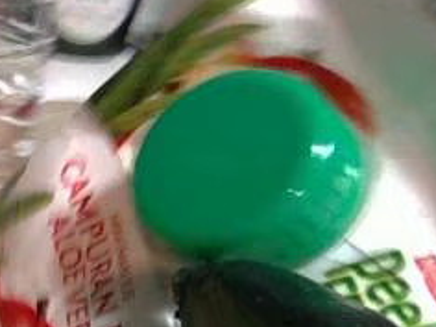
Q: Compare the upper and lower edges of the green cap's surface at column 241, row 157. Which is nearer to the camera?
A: Lower.
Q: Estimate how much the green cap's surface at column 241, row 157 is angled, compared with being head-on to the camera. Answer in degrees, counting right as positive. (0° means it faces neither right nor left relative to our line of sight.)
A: -31
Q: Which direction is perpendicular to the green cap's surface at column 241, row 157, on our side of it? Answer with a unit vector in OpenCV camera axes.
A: (-0.50, -0.34, -0.79)
